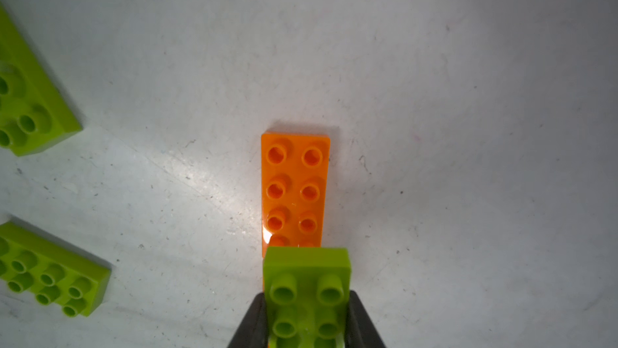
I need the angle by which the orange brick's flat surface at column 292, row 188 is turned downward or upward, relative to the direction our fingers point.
upward by 9 deg
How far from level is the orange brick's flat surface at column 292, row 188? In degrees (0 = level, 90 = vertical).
2 deg
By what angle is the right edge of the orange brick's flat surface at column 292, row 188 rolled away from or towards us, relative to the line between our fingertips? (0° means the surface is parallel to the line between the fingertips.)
towards us by 1 deg
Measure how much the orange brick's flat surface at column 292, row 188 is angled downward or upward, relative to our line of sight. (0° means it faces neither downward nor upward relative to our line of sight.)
downward by 19 deg
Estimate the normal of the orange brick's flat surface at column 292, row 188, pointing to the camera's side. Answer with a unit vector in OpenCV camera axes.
x=-0.02, y=0.27, z=-0.96
